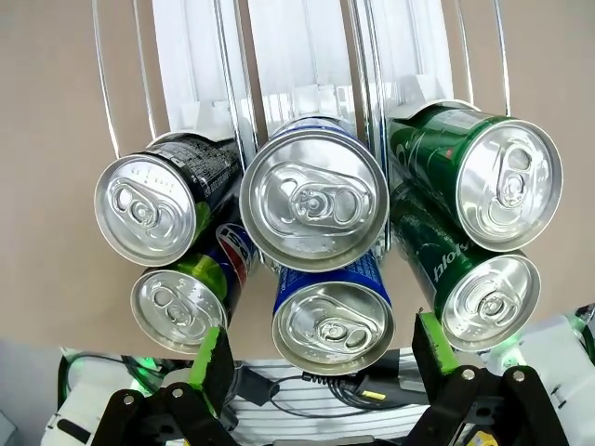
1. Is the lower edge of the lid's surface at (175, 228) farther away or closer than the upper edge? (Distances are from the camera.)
Farther away.
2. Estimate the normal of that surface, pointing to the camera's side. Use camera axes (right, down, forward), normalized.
(-0.04, 0.30, -0.95)
